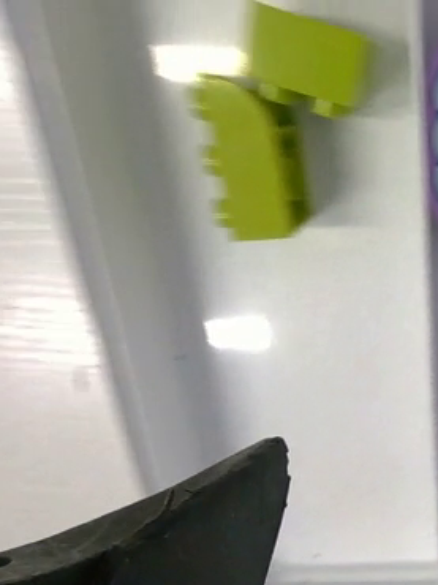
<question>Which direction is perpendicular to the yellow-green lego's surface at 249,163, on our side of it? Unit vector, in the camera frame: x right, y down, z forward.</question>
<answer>(-0.38, 0.30, -0.88)</answer>
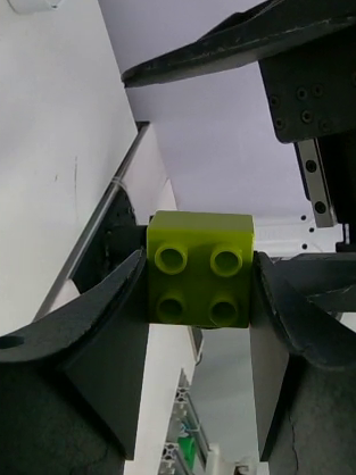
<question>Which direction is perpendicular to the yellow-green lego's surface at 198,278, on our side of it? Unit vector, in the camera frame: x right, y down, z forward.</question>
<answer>(-0.09, 0.32, -0.94)</answer>
